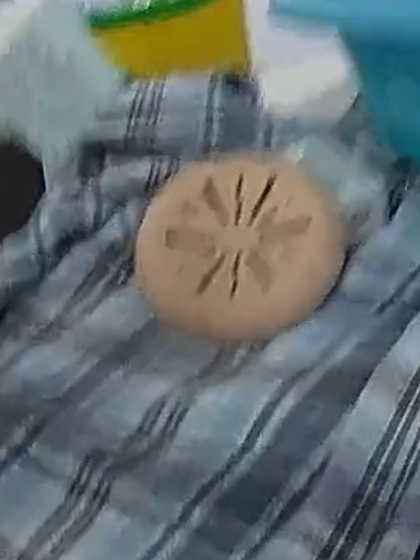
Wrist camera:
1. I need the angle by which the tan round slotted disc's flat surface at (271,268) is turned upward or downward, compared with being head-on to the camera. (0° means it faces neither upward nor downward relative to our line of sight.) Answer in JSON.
{"direction": "up", "degrees": 28}
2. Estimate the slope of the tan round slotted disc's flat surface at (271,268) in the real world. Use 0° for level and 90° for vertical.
35°.
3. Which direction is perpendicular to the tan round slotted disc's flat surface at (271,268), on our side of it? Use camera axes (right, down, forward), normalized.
x=-0.18, y=-0.45, z=-0.87
